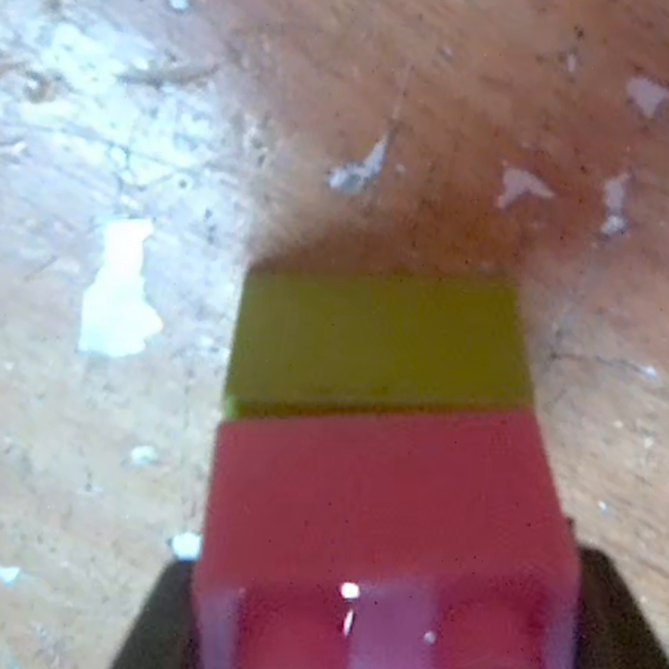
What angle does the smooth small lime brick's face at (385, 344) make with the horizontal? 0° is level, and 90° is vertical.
89°
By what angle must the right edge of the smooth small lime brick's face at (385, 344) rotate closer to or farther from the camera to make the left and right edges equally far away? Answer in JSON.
{"turn": "none", "degrees": 0}
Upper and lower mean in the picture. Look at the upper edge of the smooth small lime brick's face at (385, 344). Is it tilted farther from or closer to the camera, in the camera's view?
farther
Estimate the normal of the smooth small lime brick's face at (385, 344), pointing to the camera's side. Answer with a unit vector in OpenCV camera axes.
x=-0.03, y=-0.78, z=-0.62
